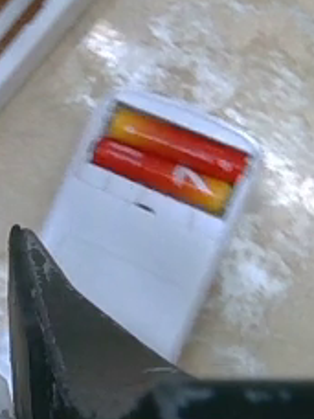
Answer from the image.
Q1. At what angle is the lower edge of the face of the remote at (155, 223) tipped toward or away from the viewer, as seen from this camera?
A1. Toward the viewer by 4 deg.

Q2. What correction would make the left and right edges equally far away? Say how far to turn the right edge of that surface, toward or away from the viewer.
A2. Turn it away from the viewer by 1 deg.

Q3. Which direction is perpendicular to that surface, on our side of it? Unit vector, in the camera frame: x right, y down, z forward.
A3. x=-0.01, y=-0.08, z=-1.00

